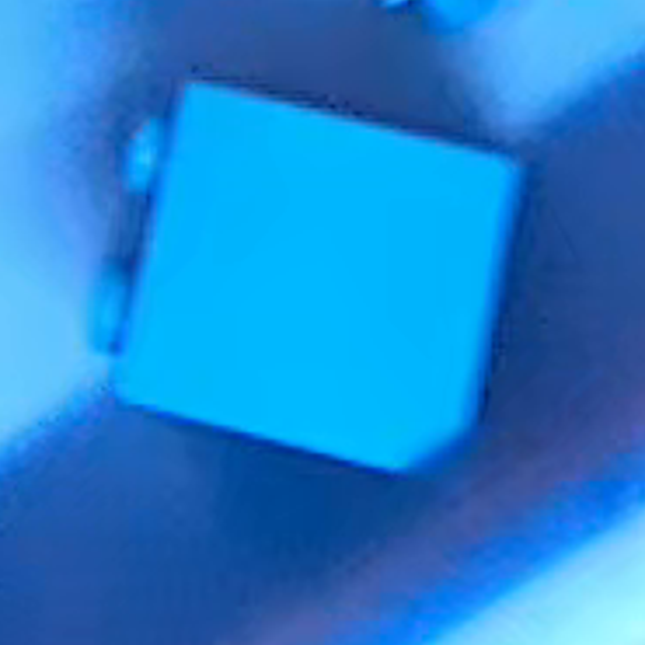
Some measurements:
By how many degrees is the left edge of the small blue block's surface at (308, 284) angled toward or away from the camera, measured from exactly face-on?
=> 4 deg away from the camera
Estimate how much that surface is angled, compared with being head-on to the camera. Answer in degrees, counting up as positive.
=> -3
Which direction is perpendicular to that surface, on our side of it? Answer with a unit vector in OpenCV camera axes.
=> x=-0.07, y=0.06, z=-1.00
